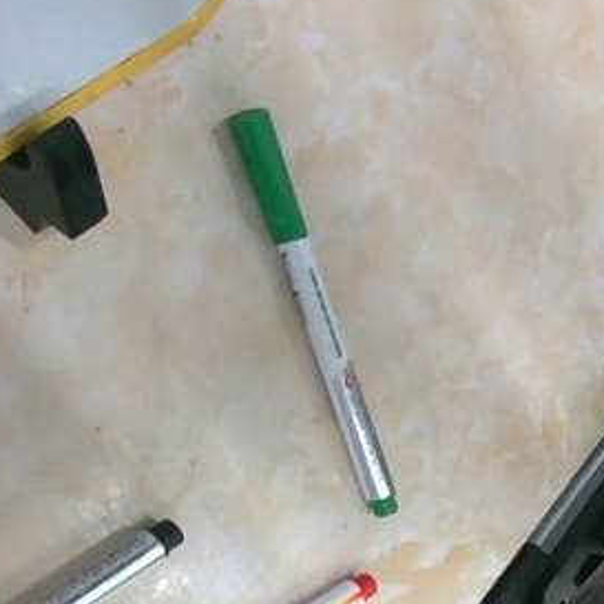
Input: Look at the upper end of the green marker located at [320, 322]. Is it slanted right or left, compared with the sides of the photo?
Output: Left
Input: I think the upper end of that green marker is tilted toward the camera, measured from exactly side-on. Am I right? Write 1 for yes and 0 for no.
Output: 1
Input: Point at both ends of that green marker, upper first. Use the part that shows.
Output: [247, 110] and [387, 516]
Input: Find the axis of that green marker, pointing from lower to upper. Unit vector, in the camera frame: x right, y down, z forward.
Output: (-0.29, -0.95, -0.12)
